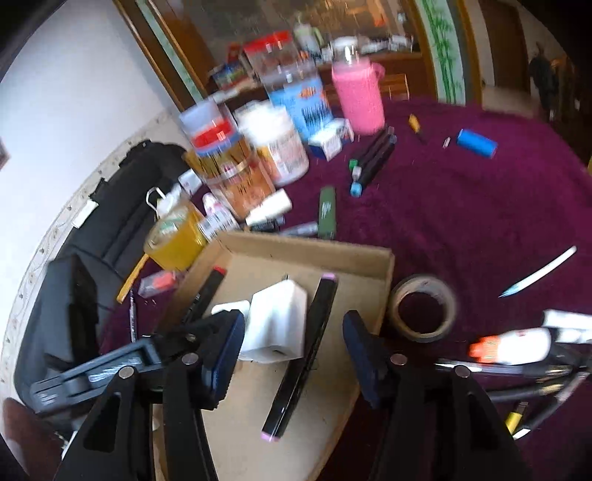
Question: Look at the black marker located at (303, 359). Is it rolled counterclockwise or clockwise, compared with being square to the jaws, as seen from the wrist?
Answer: CW.

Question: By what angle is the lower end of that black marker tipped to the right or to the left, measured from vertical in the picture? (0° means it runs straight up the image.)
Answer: 22° left.

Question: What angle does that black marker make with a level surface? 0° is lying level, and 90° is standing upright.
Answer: 2°.

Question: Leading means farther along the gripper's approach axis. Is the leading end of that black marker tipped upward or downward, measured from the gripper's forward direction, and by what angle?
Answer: 43° up.

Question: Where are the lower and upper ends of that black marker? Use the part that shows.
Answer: (267, 441) and (335, 274)

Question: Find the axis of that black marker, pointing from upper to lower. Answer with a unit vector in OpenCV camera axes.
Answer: x=-0.36, y=0.75, z=-0.55

